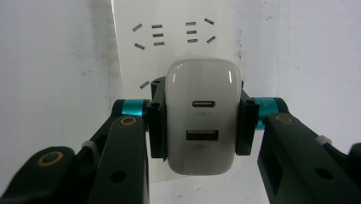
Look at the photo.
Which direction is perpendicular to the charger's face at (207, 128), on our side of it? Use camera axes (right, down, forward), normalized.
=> (0.03, 0.23, -0.97)
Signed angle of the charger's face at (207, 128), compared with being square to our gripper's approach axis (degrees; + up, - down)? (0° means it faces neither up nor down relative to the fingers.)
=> 5
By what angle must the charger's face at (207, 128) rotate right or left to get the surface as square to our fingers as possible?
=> Turn it 2 degrees left
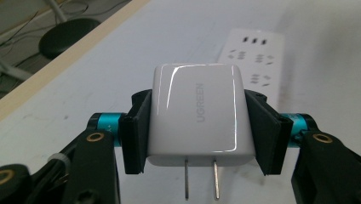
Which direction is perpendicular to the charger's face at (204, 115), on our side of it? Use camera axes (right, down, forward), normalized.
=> (-0.02, -0.48, -0.87)
